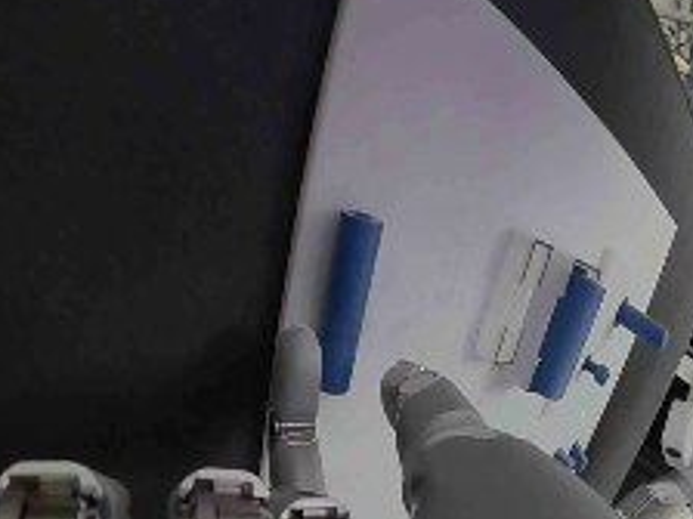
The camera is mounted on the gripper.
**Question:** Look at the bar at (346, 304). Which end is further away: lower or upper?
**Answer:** the lower end

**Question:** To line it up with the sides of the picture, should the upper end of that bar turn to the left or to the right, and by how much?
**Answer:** turn it to the left by 10°

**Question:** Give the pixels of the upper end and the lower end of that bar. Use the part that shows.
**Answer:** (363, 212) and (330, 394)

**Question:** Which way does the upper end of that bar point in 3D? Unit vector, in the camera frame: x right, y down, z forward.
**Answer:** x=0.21, y=-0.96, z=-0.20

